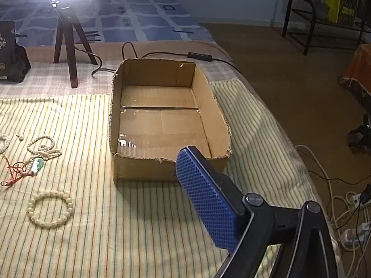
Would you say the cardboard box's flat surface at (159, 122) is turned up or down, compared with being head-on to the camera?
up
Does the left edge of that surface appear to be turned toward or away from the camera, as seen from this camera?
toward
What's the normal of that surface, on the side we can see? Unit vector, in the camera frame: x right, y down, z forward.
x=0.20, y=-0.69, z=-0.69
